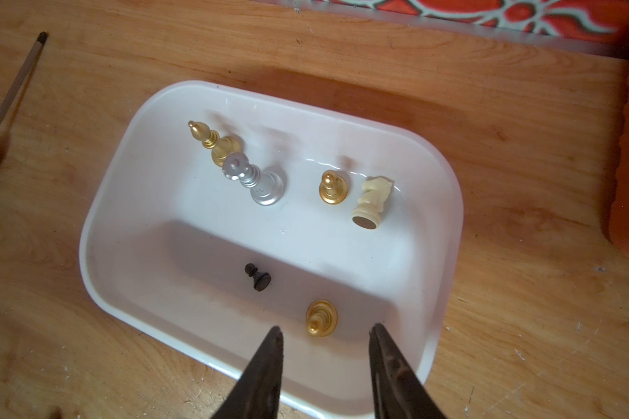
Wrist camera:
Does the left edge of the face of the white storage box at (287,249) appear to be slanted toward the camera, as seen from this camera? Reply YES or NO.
NO
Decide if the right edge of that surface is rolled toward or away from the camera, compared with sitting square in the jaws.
Toward the camera
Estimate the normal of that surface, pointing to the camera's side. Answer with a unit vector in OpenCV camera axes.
[-0.20, -0.16, -0.97]
